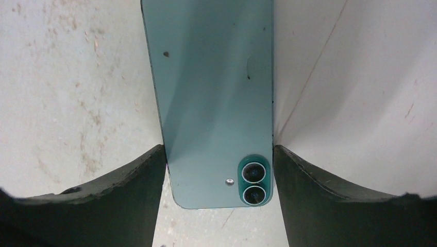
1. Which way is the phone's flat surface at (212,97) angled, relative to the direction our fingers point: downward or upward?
Up.
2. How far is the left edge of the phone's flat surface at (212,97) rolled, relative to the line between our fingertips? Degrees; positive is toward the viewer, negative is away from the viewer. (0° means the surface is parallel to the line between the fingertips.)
-1
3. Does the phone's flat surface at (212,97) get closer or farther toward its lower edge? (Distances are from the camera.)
Farther.
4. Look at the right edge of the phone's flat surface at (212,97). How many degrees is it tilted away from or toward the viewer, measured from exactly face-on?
4 degrees toward.
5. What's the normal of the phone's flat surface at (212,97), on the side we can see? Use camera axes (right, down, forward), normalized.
x=-0.04, y=0.29, z=-0.96
